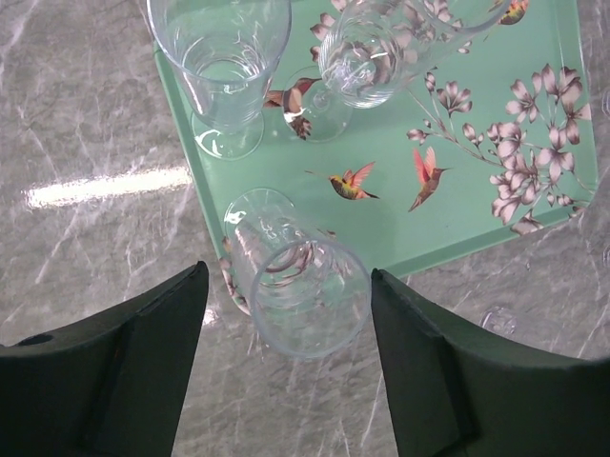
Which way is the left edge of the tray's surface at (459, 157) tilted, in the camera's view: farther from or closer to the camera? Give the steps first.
Normal (right, down, forward): (0.21, 0.12, -0.97)
Result: Closer to the camera
